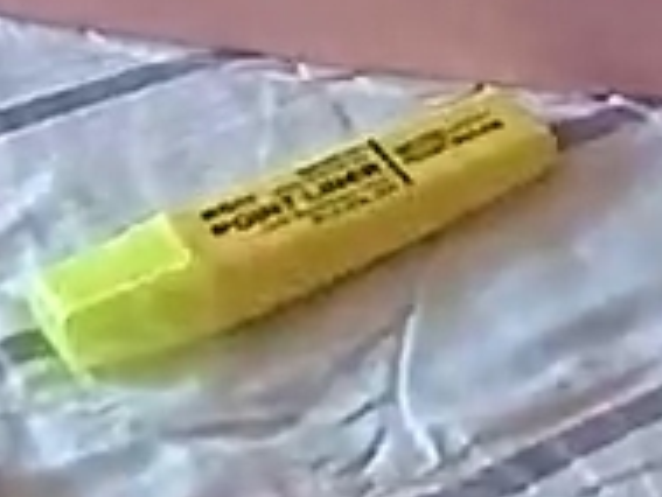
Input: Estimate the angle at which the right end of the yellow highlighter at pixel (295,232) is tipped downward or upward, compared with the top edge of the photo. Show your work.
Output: Ends: right (544,118); left (42,337)
Result: up by 24°
